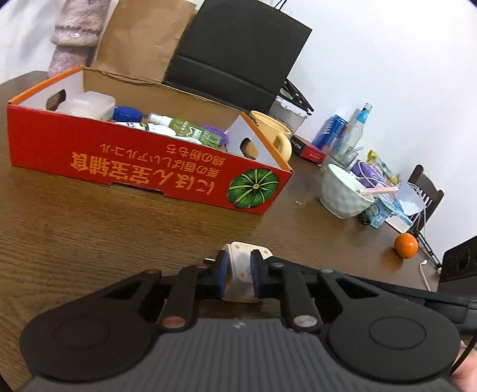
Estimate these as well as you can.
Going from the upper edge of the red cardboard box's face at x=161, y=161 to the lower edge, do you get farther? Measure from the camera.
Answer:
Yes
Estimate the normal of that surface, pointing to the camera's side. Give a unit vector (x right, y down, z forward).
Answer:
[0.24, 0.66, -0.71]
